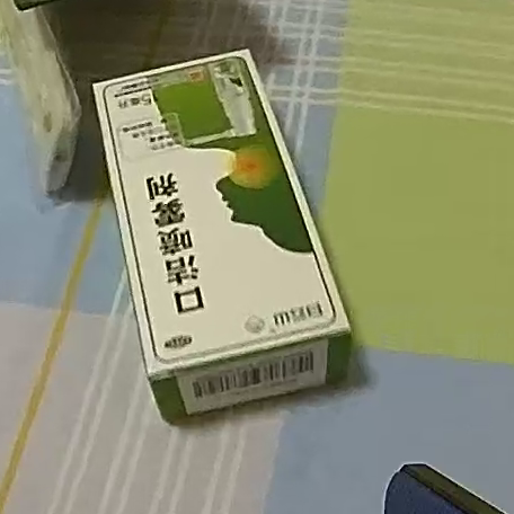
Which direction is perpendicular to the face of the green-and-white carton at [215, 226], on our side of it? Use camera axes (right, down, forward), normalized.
(-0.05, -0.55, -0.83)
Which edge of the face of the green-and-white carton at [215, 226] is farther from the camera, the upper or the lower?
Upper.
